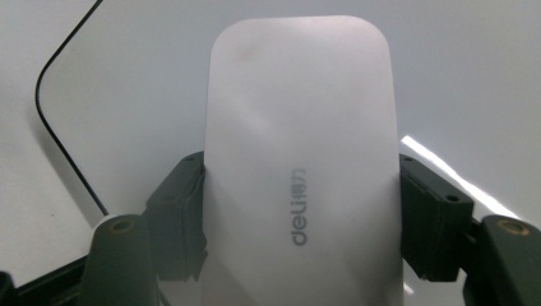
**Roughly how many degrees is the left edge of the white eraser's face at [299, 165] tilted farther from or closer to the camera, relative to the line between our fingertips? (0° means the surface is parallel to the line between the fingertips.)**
farther from the camera by 4 degrees

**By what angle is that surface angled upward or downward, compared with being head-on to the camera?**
upward by 8 degrees

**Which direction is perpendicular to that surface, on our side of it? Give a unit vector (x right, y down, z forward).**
(-0.07, -0.18, -0.98)

